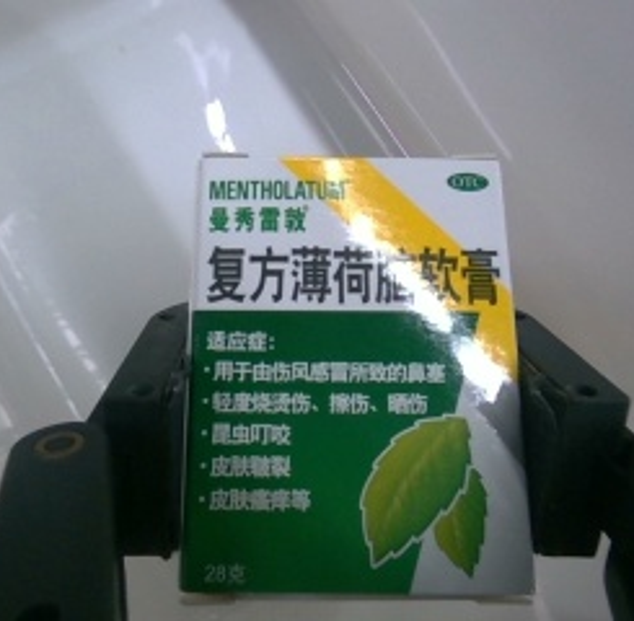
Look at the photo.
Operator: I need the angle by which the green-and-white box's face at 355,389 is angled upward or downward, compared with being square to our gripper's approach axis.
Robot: 32° up
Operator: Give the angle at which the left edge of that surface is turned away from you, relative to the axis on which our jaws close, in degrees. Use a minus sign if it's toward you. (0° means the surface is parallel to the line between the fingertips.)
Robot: 0
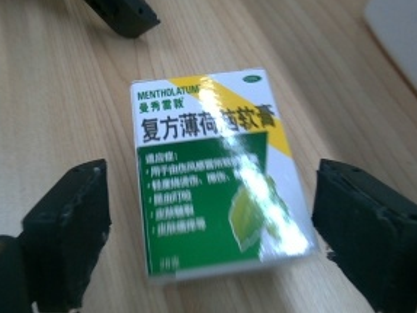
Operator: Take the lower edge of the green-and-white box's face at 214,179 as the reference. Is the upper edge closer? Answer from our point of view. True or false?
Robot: False
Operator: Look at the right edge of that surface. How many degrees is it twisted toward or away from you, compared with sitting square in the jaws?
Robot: 0°
